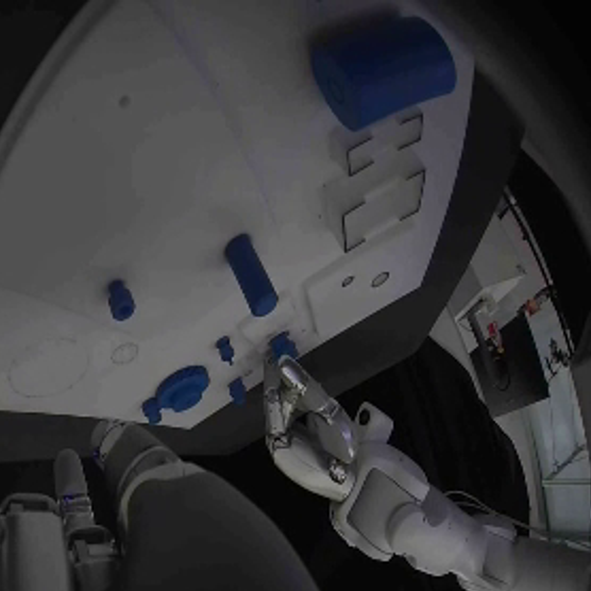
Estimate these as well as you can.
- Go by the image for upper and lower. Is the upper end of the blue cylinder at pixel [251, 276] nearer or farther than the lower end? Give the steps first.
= Ends: upper [232, 240]; lower [268, 313]
Axis, lower to upper (right, down, forward): (-0.46, -0.80, 0.39)
Result: farther
